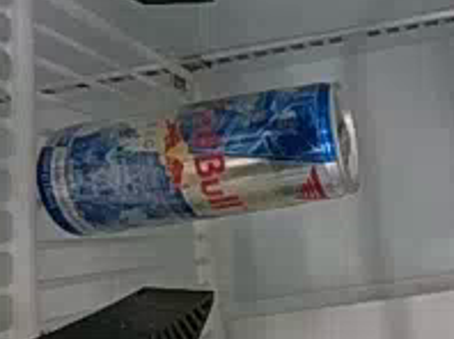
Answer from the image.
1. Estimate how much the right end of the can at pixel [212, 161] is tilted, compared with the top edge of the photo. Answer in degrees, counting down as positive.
-10
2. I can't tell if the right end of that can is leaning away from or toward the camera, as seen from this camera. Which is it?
Toward.
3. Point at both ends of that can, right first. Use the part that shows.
[355, 136] and [39, 192]
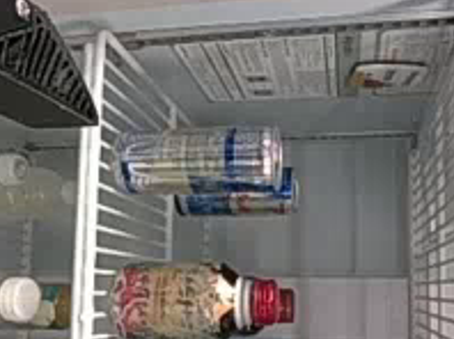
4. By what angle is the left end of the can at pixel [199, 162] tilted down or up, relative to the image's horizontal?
Down by 2 degrees.
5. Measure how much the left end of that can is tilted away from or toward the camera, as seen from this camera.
Away by 16 degrees.
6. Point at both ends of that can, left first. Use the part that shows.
[113, 165] and [281, 160]
